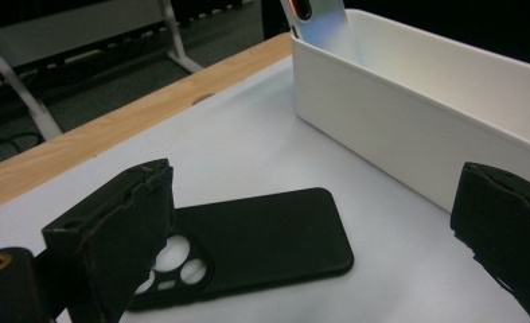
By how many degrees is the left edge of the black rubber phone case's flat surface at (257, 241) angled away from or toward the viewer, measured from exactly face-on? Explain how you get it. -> Normal (right, down, forward): (-0.05, -0.69, -0.72)
Result: 5° away.
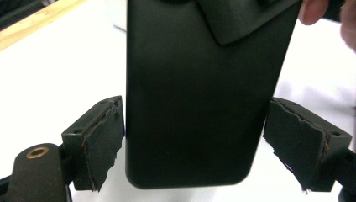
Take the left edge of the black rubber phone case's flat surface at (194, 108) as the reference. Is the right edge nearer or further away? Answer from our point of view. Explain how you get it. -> Normal (right, down, forward): (0.09, 0.33, -0.94)
Result: Further away.
